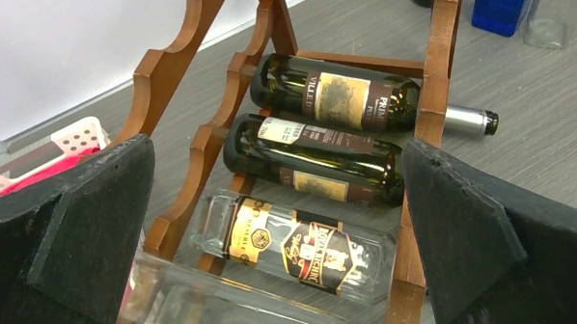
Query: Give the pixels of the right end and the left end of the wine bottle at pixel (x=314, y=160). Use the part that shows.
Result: (x=405, y=186) and (x=226, y=136)
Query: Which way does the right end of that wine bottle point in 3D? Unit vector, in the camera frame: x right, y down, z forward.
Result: (0.94, 0.26, -0.19)
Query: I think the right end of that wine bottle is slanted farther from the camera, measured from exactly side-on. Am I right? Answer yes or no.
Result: No
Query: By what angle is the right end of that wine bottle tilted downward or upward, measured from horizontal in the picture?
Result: 15 degrees downward
